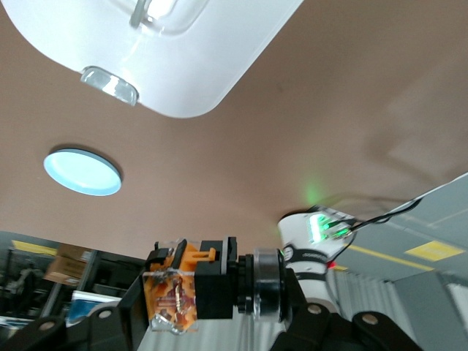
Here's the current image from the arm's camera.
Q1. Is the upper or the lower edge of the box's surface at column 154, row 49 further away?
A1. lower

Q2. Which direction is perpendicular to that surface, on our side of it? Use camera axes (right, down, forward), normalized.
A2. x=-0.04, y=0.79, z=-0.61

